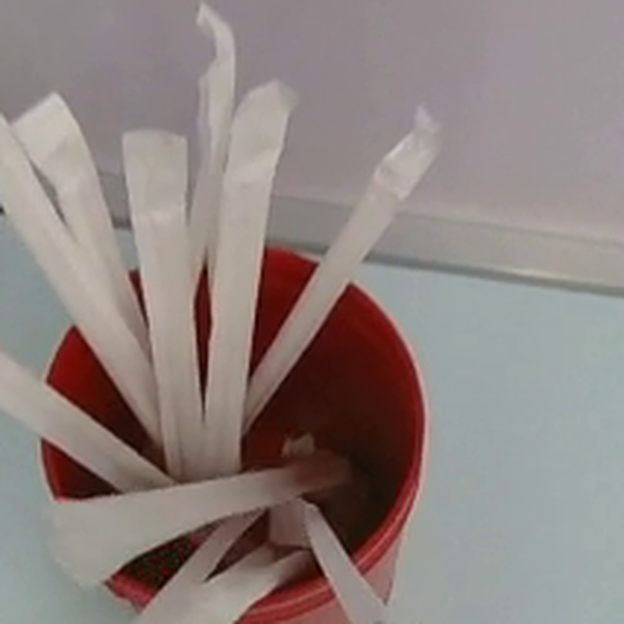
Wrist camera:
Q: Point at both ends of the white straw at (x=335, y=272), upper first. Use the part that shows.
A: (x=433, y=117) and (x=241, y=421)
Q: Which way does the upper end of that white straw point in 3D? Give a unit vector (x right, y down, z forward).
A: x=0.40, y=-0.62, z=-0.68
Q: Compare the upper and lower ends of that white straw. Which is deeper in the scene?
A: Lower
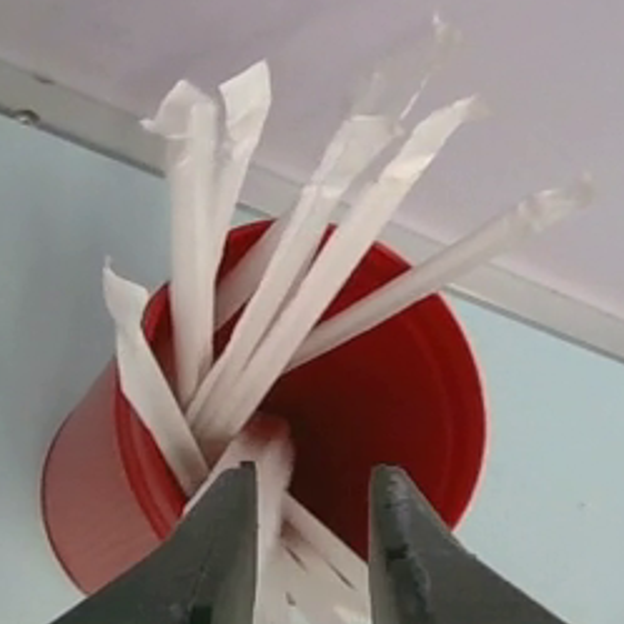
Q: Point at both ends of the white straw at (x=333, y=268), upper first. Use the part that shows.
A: (x=462, y=87) and (x=209, y=443)
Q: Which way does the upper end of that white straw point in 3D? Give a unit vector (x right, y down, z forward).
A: x=0.50, y=-0.69, z=-0.52
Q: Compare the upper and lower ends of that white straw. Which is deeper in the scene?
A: Lower
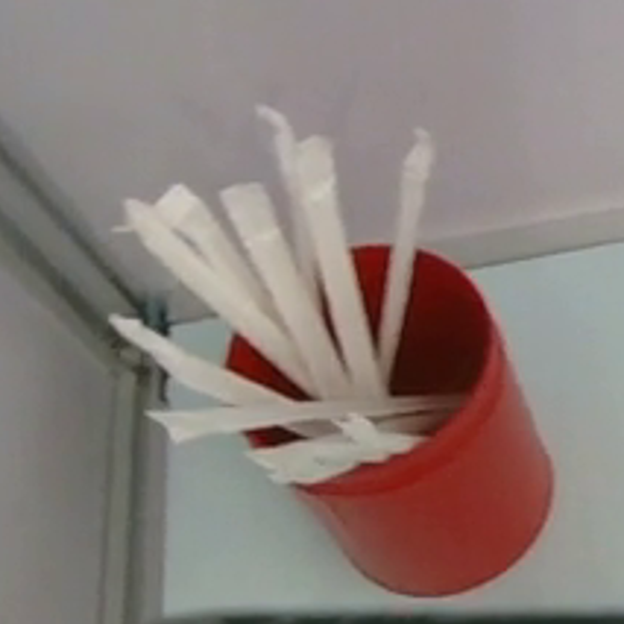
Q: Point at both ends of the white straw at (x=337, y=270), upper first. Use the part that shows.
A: (x=307, y=139) and (x=368, y=399)
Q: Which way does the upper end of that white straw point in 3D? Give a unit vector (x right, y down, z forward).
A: x=-0.20, y=-0.85, z=-0.49
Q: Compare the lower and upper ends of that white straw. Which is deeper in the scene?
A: Lower
